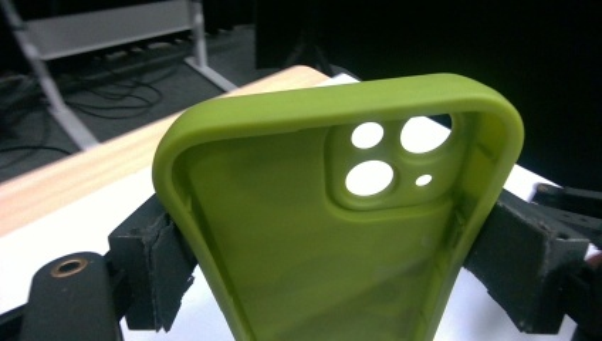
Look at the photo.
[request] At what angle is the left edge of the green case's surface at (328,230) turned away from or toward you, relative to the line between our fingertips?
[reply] 4 deg toward
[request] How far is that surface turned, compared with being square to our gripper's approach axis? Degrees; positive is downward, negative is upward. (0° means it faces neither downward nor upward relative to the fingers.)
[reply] 14
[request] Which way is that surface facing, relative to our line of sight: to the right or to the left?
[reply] right
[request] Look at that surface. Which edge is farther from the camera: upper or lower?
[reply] lower
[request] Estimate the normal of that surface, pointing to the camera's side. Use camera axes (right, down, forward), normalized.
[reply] (0.07, 0.53, -0.85)
